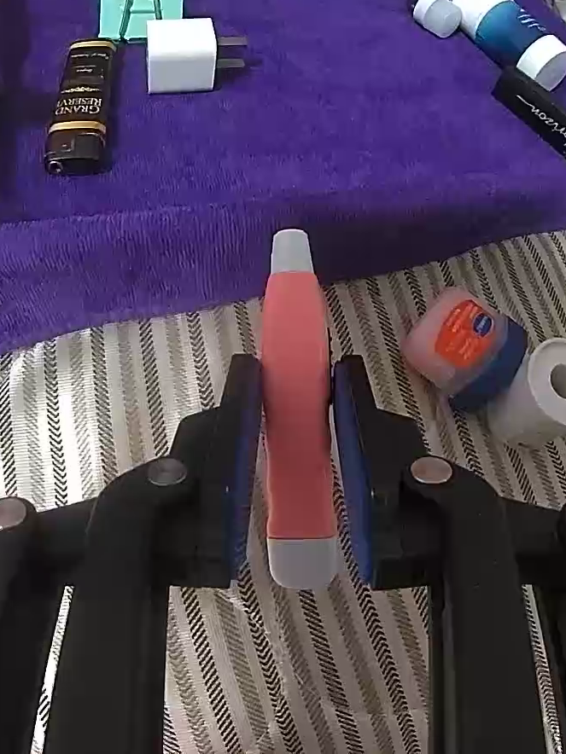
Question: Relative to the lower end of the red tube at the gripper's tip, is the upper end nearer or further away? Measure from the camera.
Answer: Further away.

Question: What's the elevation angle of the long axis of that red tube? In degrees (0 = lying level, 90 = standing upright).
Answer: 9 deg.

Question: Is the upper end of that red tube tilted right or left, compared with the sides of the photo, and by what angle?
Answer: Left by 2 deg.

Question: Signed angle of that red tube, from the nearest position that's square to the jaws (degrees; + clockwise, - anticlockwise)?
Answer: -2

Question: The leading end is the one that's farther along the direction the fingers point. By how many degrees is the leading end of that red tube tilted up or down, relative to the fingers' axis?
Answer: Up by 48 deg.

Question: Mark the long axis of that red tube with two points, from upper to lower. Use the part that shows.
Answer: (291, 229) and (303, 590)

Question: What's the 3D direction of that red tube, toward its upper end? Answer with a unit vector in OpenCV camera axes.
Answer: x=-0.02, y=-0.98, z=0.19

